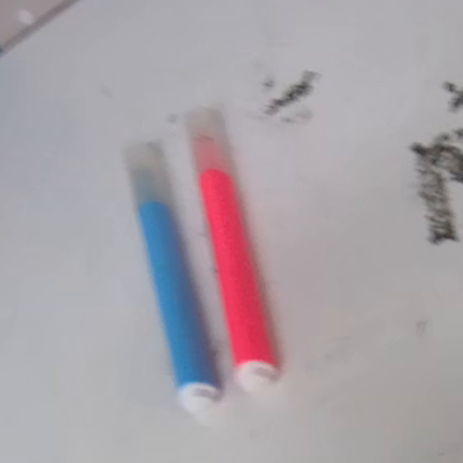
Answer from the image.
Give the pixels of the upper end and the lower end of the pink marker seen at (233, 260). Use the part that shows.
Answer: (200, 109) and (262, 389)
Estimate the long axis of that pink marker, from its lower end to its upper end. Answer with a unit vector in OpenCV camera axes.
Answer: x=-0.15, y=-0.69, z=0.71
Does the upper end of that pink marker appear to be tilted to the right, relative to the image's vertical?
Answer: no
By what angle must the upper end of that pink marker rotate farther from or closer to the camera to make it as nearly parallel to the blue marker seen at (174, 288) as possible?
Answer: turn it 3 degrees farther from the camera
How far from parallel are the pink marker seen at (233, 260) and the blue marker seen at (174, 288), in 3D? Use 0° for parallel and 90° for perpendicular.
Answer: 4 degrees
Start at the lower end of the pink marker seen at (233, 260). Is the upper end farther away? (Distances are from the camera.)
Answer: yes
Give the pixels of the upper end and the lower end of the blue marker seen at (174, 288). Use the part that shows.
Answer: (139, 144) and (204, 413)
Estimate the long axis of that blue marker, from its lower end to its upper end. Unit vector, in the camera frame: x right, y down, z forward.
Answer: x=-0.20, y=-0.64, z=0.75
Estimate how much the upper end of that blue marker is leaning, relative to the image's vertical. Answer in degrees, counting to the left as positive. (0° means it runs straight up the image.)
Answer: 14
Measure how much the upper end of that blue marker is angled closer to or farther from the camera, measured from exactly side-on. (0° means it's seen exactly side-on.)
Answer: 47 degrees farther
